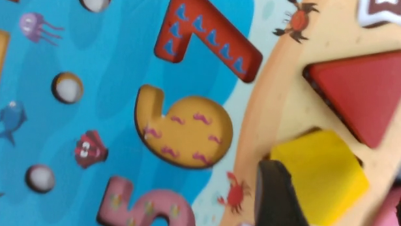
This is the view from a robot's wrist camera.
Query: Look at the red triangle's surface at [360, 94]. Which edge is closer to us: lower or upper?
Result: The upper edge
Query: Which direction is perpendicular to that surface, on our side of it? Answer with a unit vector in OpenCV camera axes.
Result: (0.01, 0.22, -0.98)
